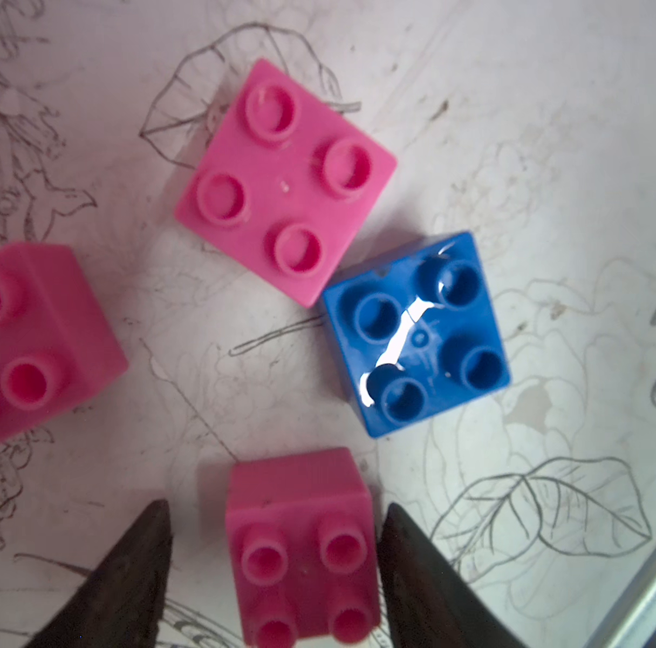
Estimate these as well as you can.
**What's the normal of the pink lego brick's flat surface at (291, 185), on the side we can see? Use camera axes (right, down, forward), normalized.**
[0.16, 0.13, -0.98]

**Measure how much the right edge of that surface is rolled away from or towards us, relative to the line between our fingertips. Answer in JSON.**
{"direction": "away", "degrees": 1}

